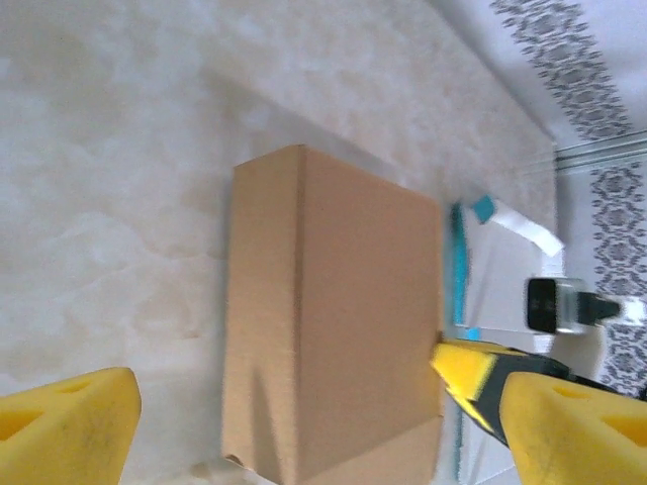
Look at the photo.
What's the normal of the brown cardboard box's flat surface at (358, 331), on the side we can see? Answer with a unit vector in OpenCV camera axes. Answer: [0.75, -0.08, -0.66]
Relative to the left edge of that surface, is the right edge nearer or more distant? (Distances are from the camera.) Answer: More distant.
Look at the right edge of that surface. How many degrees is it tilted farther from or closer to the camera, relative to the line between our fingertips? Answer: Farther by 48 deg.
